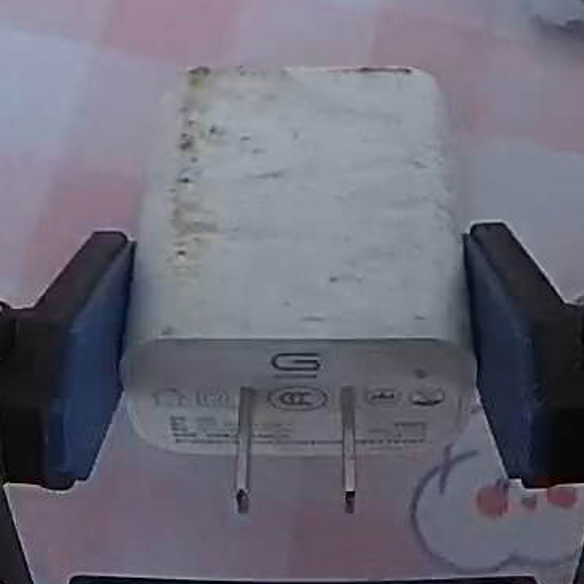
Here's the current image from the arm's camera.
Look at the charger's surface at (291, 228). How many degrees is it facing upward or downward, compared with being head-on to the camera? Up by 40 deg.
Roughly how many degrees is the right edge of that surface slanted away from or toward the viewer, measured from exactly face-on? Toward by 2 deg.
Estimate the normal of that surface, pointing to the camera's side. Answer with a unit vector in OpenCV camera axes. (-0.02, -0.61, -0.80)
